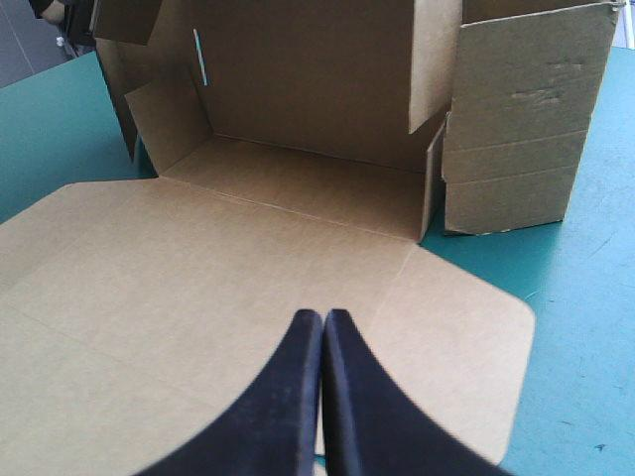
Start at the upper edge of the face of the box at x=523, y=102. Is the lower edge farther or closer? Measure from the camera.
Farther.
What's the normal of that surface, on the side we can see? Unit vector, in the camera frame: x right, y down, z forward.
[0.04, 0.66, -0.75]
